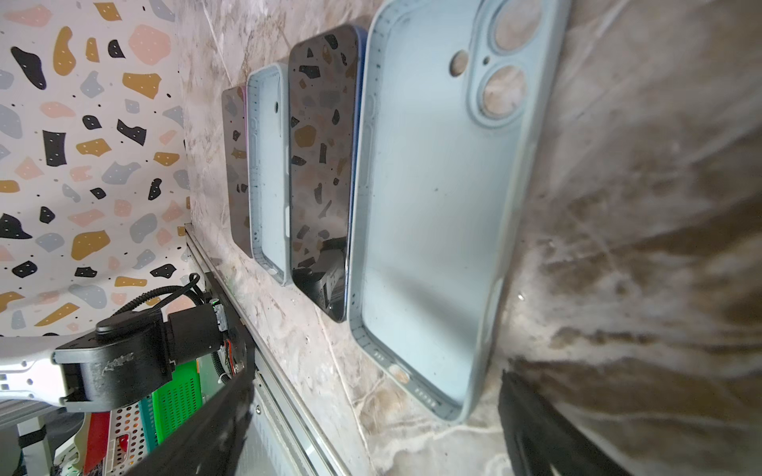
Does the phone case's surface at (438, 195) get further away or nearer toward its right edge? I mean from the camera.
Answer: nearer
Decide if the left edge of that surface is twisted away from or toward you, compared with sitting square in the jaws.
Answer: away
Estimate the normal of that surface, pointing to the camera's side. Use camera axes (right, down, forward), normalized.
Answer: (-0.72, 0.13, -0.68)
